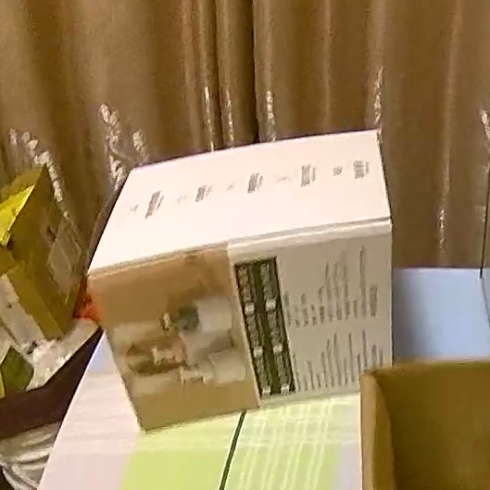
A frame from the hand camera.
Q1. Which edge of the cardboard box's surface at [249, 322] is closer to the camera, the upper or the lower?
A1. the upper edge

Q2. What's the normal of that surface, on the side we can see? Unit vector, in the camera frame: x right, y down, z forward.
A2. x=-0.04, y=0.52, z=-0.85

